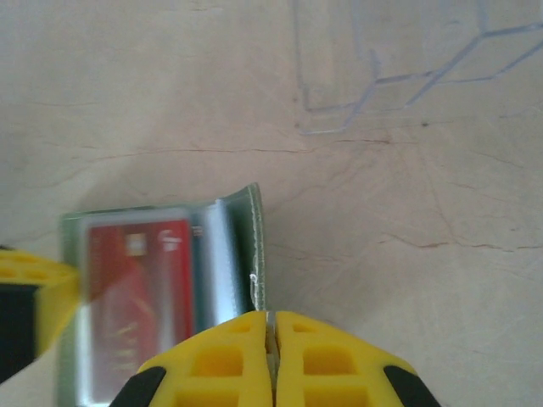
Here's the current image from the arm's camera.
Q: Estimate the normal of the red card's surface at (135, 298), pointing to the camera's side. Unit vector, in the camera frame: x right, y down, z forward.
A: (-0.14, -0.09, -0.99)
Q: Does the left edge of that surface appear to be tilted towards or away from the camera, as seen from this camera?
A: Away
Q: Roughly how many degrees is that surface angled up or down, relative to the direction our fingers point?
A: Up by 32 deg
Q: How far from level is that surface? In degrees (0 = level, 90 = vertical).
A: 1 deg
